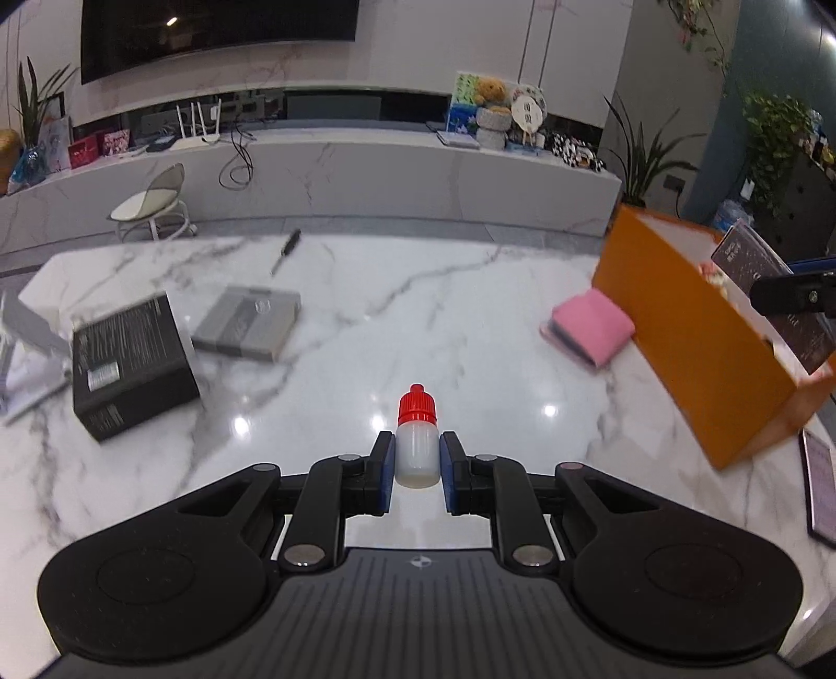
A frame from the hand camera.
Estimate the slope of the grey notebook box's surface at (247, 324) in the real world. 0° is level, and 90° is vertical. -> 2°.
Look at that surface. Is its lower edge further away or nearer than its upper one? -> Nearer.
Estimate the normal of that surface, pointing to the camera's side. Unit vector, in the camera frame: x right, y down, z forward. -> (0.12, -0.72, -0.68)
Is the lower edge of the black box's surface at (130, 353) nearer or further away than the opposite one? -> Nearer.
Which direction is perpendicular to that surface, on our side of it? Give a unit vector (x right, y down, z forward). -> (0.13, -0.73, -0.67)
